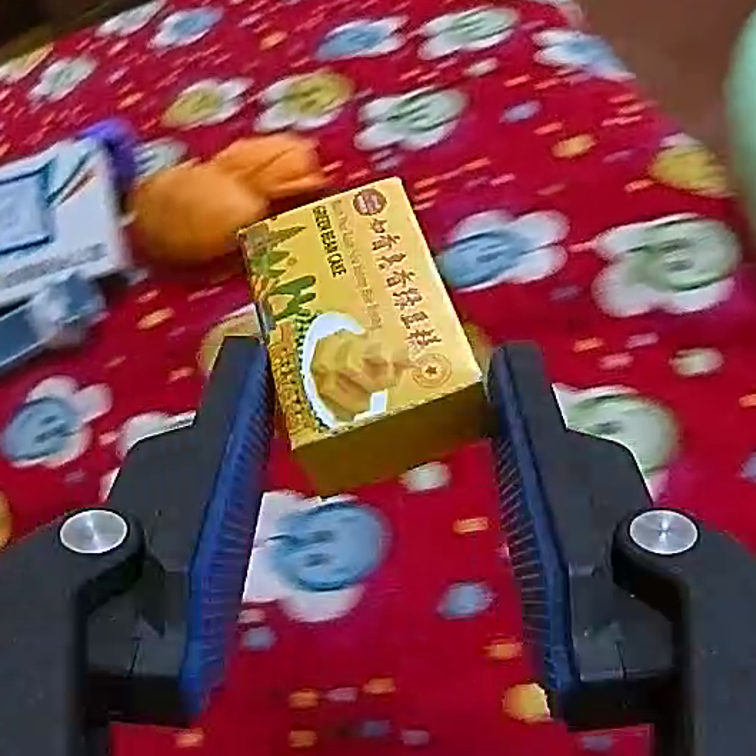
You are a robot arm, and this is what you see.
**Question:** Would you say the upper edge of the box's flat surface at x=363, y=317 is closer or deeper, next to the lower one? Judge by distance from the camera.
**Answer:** deeper

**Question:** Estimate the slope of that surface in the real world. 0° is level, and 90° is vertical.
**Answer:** 11°

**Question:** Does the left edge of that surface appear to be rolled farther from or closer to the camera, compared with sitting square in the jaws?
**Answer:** farther

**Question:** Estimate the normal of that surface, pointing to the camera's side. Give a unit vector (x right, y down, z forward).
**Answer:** (-0.21, -0.46, -0.86)

